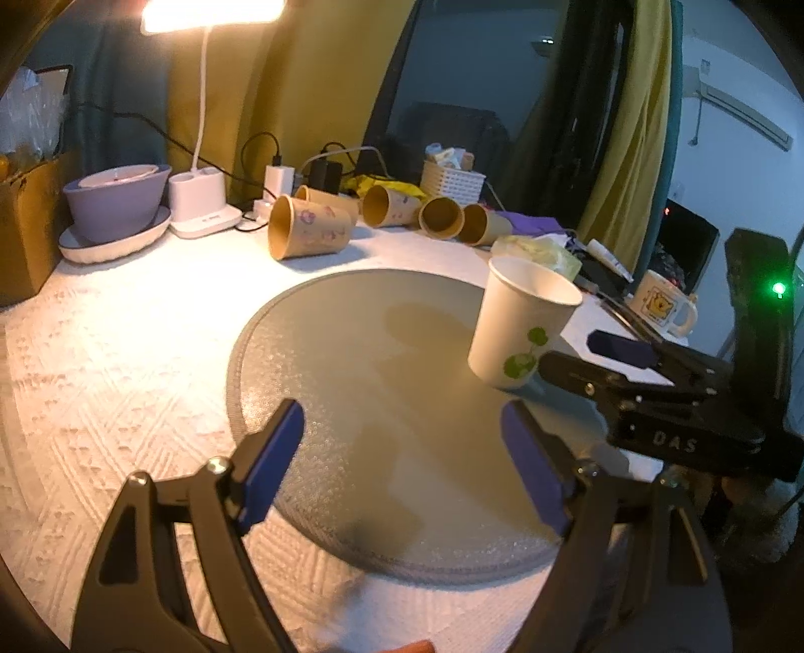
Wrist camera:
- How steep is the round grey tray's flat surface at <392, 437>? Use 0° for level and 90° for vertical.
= 0°
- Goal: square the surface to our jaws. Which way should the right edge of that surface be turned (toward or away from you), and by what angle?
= Turn it 11° toward me
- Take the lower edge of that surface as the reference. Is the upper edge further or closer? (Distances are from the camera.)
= Further
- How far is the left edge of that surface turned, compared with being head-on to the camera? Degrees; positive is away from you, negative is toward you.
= -13
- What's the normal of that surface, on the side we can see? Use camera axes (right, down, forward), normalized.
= [0.21, -0.80, -0.56]
